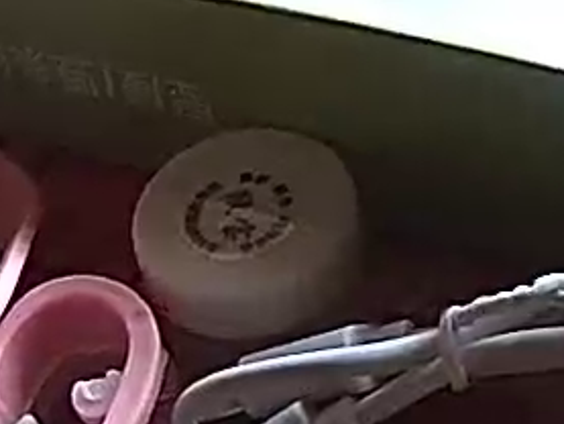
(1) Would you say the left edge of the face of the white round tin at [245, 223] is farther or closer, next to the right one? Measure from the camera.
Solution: farther
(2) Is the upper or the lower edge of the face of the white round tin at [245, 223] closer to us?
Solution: the lower edge
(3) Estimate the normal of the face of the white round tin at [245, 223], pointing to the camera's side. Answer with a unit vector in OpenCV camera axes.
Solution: [-0.18, -0.64, -0.74]
